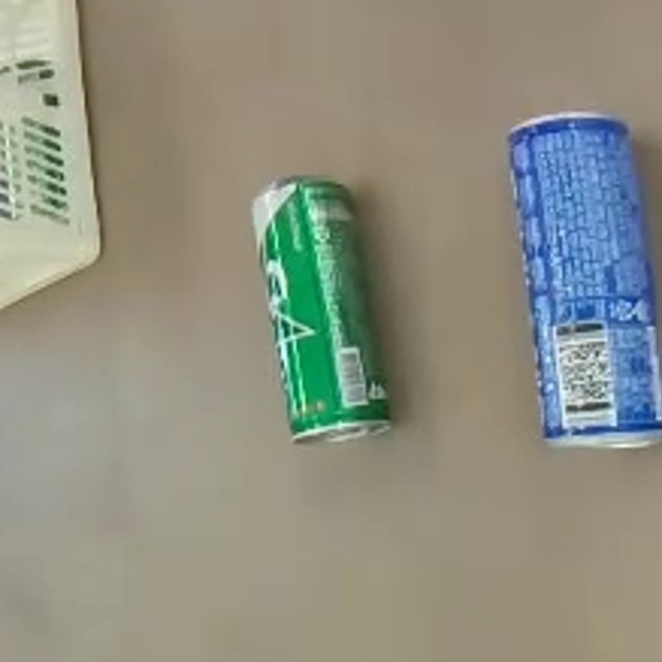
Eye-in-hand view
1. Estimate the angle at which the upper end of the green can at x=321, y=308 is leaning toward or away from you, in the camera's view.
12° away
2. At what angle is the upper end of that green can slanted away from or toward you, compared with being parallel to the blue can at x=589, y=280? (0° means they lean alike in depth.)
2° away
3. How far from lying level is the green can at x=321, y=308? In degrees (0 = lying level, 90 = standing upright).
0°
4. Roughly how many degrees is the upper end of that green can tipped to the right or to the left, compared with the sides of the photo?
9° left
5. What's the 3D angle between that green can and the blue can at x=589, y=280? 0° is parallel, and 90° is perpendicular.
3°
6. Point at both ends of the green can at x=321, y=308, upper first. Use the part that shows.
x=300, y=178 and x=340, y=439
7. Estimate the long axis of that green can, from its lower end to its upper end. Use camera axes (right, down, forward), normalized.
(-0.14, -0.97, 0.18)
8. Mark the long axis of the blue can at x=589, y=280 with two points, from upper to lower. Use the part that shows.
x=562, y=114 and x=610, y=447
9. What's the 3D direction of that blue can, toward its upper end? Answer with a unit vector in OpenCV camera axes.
(-0.12, -0.98, 0.14)
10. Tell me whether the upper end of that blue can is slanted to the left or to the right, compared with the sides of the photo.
Left
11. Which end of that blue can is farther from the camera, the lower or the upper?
Upper
